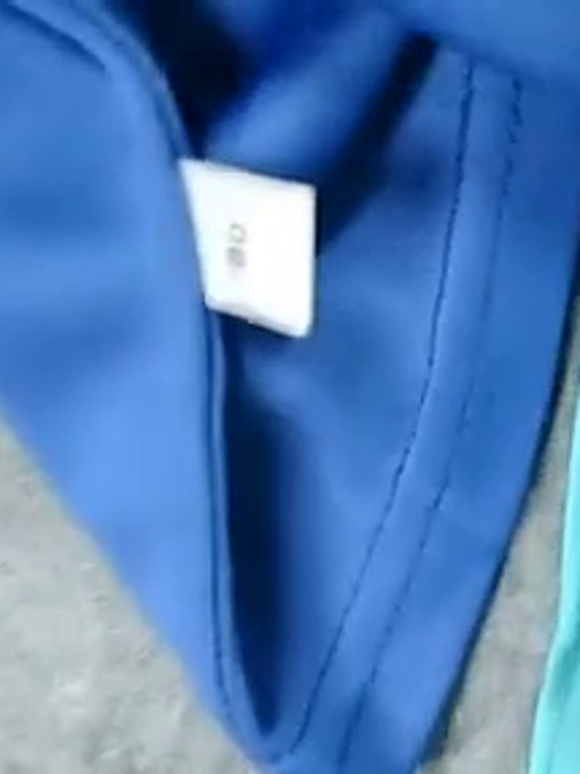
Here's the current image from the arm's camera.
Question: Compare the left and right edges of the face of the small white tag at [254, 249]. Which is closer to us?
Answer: The right edge

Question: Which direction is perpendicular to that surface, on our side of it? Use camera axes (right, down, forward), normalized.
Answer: (-0.63, 0.16, -0.76)

